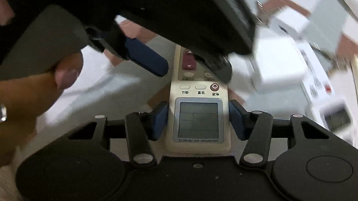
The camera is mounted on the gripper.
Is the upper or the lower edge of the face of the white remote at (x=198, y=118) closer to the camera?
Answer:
lower
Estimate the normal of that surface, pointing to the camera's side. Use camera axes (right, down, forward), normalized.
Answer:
(-0.11, -0.33, -0.94)
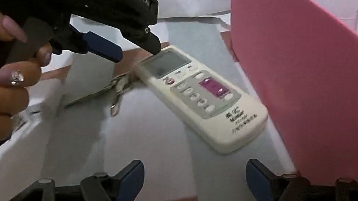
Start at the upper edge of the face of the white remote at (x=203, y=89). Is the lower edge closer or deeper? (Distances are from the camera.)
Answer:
closer
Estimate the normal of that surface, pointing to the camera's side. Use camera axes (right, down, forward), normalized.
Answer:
(-0.17, -0.71, -0.68)
